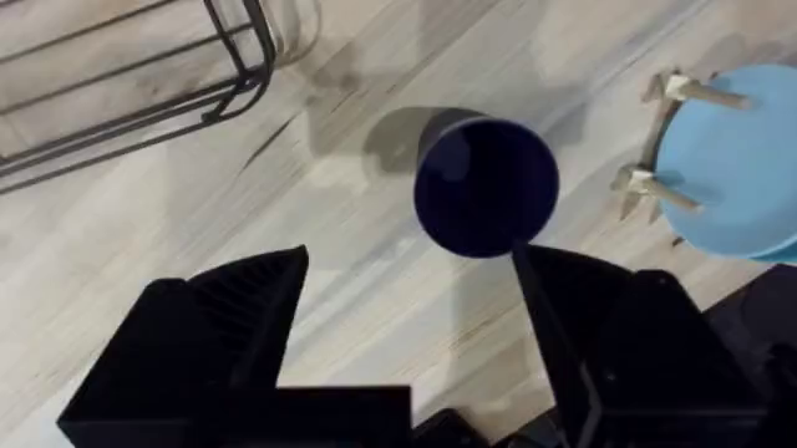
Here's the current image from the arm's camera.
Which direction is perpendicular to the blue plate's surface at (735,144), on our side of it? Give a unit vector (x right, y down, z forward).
(-0.96, -0.01, -0.27)
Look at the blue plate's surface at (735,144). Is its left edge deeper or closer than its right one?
Deeper.
